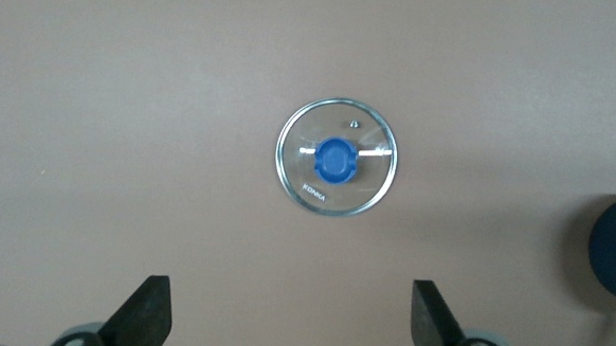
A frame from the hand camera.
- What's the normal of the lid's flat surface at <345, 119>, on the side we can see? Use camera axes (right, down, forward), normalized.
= [-0.07, 0.10, -0.99]
